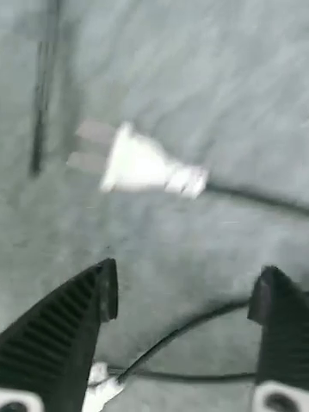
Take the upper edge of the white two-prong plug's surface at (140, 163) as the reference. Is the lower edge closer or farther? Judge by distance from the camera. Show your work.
Normal (right, down, forward): x=-0.08, y=0.41, z=-0.91
Result: farther
